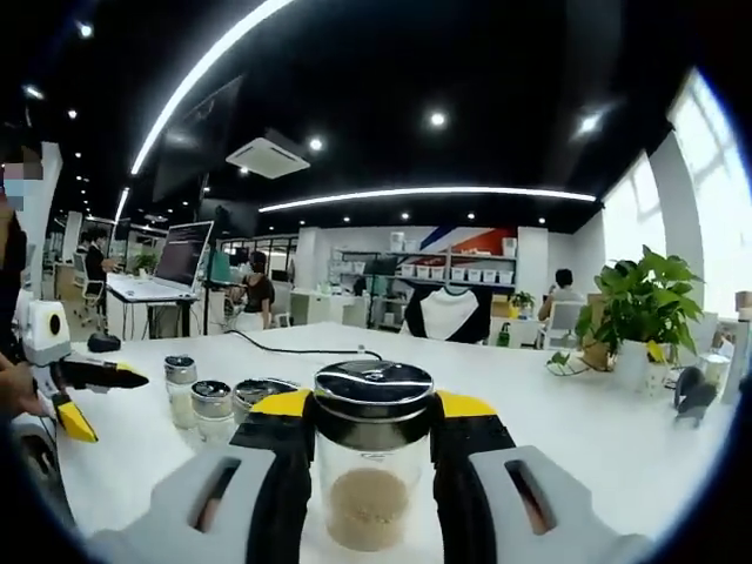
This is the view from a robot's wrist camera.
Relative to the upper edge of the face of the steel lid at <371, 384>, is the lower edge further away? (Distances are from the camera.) no
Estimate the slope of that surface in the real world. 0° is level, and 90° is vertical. 8°
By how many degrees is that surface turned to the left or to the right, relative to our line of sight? to the right by 4°
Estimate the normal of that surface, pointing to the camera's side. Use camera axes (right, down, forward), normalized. [0.04, -0.99, -0.10]
